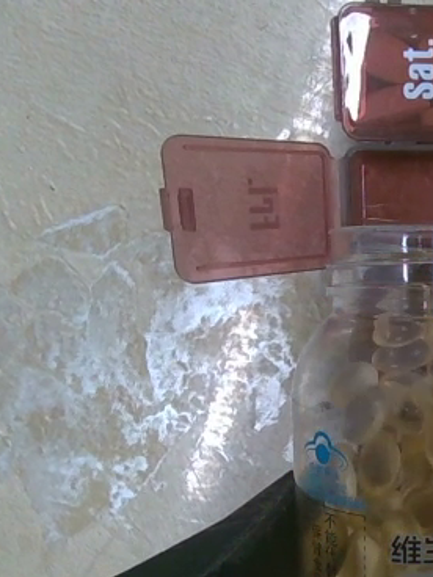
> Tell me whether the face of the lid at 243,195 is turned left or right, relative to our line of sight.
right
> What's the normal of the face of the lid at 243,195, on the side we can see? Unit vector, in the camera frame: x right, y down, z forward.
(0.47, 0.12, -0.88)
